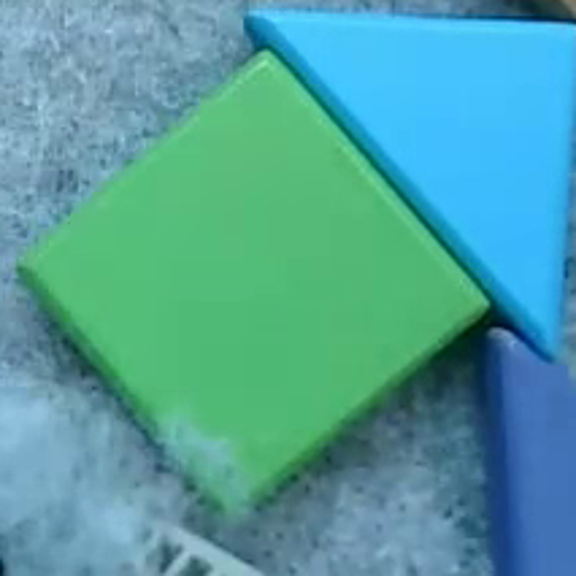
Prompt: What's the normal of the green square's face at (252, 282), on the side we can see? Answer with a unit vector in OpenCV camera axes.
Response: (0.03, -0.13, -0.99)

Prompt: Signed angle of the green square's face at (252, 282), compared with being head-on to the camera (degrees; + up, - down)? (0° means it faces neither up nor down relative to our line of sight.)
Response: 8

